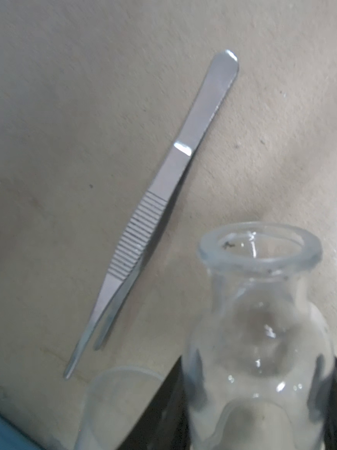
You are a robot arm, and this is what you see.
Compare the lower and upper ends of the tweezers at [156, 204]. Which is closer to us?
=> Upper
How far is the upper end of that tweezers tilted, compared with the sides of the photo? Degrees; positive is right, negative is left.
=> 26
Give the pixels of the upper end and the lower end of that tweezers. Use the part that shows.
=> [231, 51] and [70, 380]
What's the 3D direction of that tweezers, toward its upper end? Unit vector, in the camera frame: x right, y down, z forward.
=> (0.43, -0.86, -0.28)
